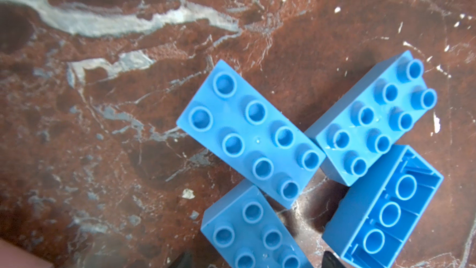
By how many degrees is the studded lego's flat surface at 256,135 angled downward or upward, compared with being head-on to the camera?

1 degree up

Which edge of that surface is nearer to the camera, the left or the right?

Left

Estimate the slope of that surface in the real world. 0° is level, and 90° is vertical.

2 degrees

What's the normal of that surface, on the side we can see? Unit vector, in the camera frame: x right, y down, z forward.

x=0.09, y=-0.03, z=-1.00

